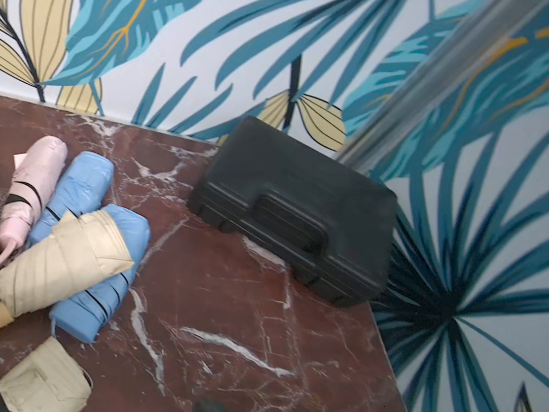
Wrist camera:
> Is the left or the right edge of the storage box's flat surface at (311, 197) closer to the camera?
the left edge
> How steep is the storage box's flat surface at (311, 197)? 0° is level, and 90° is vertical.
1 deg
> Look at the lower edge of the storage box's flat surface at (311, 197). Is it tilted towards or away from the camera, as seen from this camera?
towards the camera
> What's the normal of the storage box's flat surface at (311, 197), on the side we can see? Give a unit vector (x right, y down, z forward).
[0.52, -0.61, -0.60]
